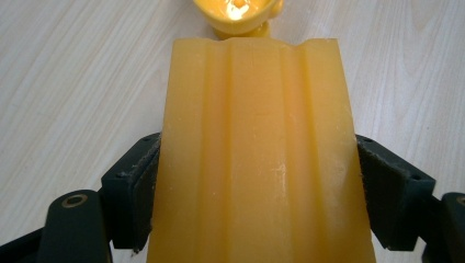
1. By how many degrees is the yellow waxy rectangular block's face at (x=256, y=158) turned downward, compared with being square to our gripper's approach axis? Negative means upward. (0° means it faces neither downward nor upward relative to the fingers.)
-35
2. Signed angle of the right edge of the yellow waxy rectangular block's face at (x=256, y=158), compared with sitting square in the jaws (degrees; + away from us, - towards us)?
-1
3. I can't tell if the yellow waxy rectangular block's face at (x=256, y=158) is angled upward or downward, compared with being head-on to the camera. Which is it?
up
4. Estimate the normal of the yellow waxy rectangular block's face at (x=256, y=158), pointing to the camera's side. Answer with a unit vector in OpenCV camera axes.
x=-0.02, y=-0.31, z=-0.95
